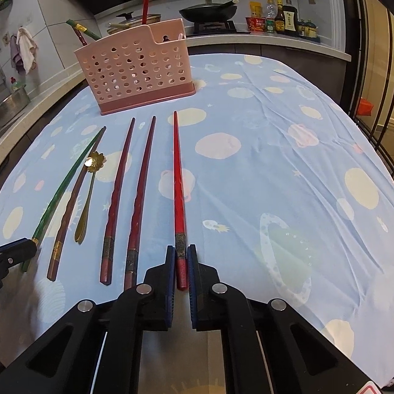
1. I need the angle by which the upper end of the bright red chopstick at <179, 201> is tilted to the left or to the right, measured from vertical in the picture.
3° left
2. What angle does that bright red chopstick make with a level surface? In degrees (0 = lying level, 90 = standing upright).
2°
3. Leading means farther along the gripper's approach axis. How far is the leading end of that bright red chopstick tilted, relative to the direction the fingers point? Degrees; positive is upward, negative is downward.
38
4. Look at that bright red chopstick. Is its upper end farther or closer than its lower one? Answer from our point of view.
farther
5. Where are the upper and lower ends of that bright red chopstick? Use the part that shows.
<175, 111> and <183, 291>
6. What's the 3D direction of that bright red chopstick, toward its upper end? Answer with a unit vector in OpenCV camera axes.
x=-0.09, y=-0.76, z=0.64
